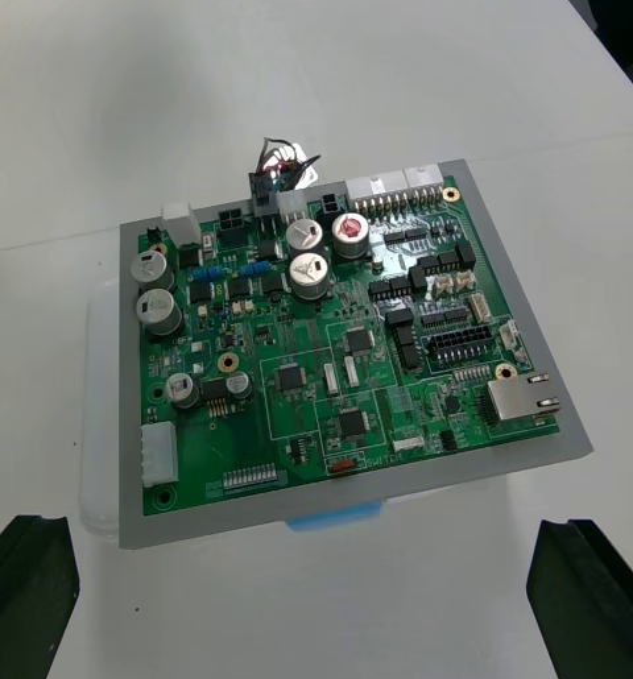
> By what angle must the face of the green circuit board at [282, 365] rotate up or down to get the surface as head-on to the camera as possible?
turn it down by 20 degrees
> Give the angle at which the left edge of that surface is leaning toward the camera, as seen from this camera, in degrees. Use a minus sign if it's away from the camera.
-8
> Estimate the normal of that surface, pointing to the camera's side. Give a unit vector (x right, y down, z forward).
x=-0.07, y=-0.39, z=-0.92
